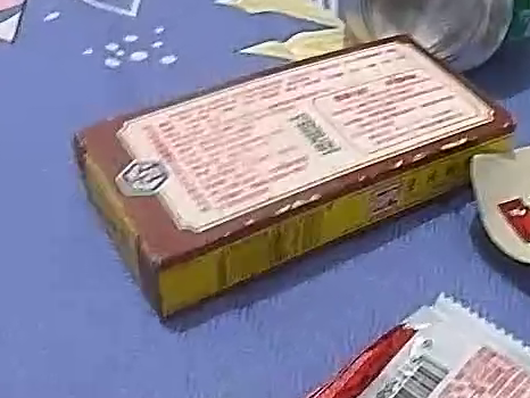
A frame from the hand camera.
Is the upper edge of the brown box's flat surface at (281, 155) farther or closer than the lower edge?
Farther
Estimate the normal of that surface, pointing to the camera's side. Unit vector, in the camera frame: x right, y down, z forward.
[0.02, -0.72, -0.70]
